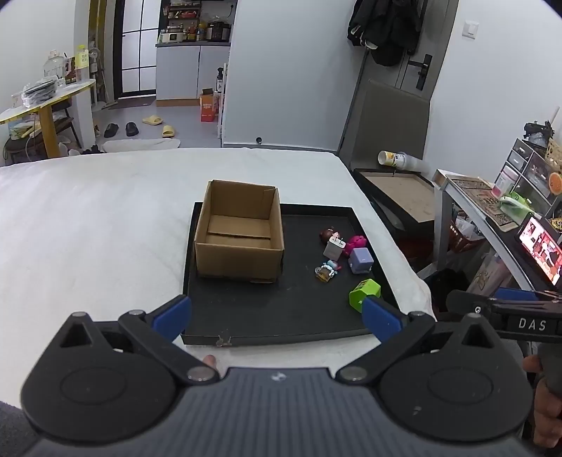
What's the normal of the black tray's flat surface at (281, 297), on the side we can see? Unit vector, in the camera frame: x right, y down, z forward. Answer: [0.18, -0.73, -0.66]
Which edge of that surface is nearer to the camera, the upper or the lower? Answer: the lower edge
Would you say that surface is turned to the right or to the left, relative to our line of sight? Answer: to the right
